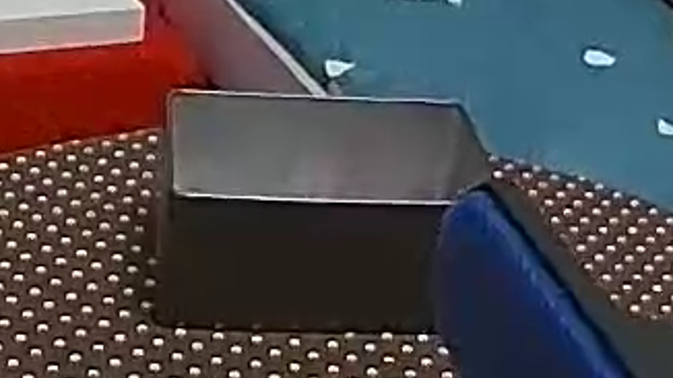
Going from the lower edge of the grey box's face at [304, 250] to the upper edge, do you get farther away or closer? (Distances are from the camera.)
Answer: Closer.
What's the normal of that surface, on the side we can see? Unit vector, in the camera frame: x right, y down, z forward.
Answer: x=0.13, y=0.52, z=-0.85
